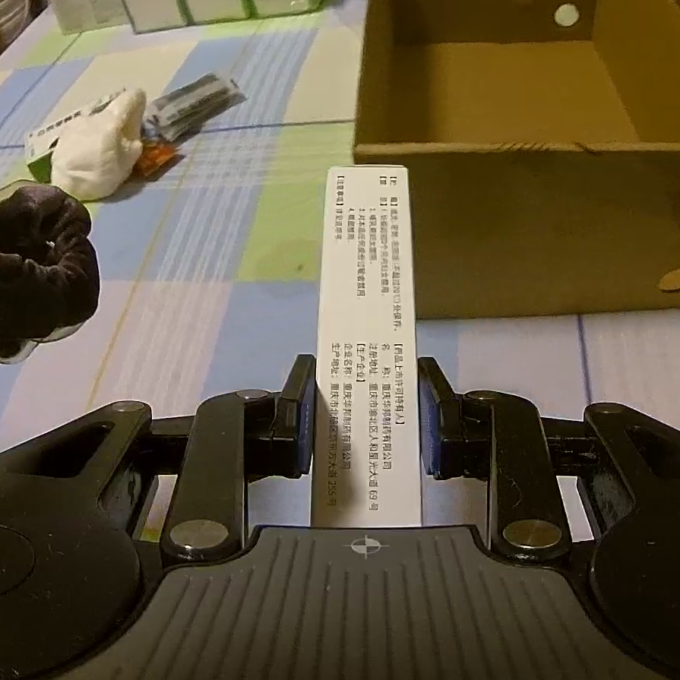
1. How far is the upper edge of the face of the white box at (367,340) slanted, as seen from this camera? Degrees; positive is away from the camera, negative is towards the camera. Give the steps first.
Normal (right, down, forward): [-0.04, -0.43, -0.90]
Result: 25
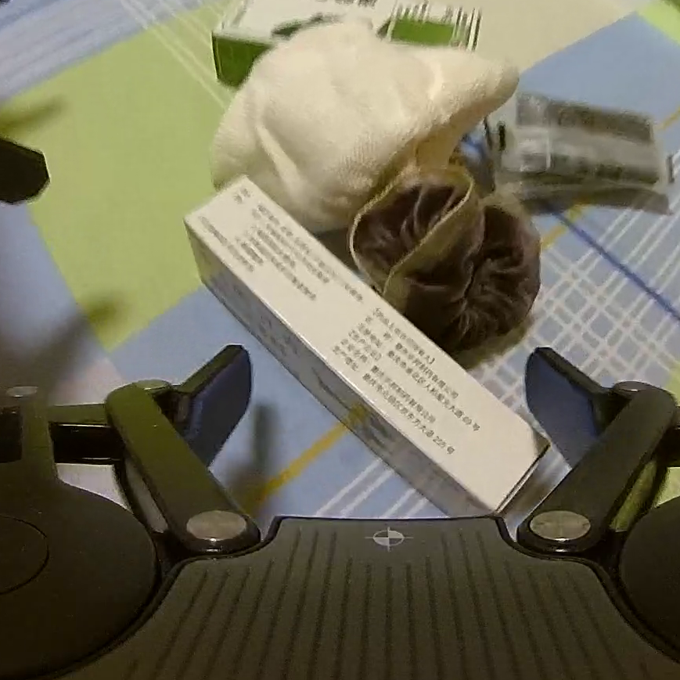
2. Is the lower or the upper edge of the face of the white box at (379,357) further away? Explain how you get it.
Normal (right, down, forward): [0.04, -0.37, -0.93]
Result: upper
